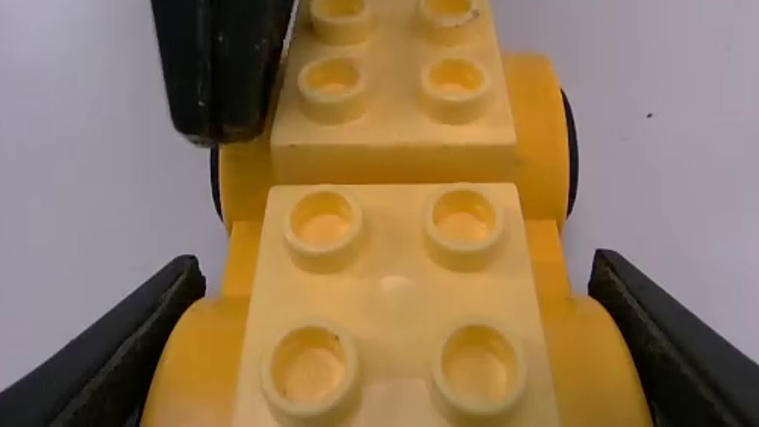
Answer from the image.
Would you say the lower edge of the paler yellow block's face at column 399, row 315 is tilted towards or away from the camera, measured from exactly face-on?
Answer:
Towards the camera.
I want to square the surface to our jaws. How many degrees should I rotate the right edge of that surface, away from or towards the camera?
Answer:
0 degrees.
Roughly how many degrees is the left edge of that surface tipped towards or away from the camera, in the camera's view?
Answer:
0 degrees.
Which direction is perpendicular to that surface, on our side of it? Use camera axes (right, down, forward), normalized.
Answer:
x=-0.03, y=-0.49, z=-0.87
